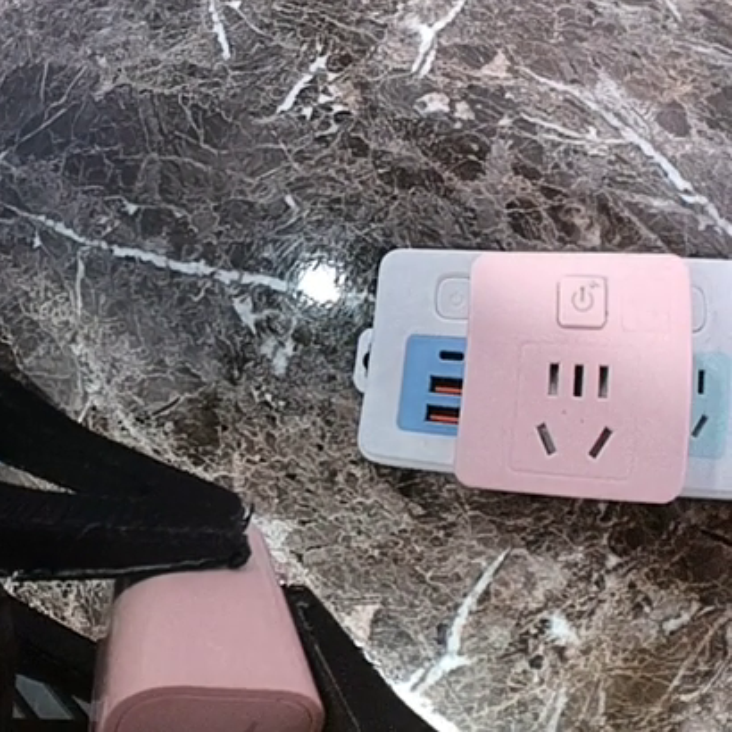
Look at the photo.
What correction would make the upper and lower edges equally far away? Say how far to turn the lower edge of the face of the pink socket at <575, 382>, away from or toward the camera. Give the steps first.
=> Normal (right, down, forward): x=-0.27, y=-0.14, z=-0.95
Result: Turn it away from the camera by 6°
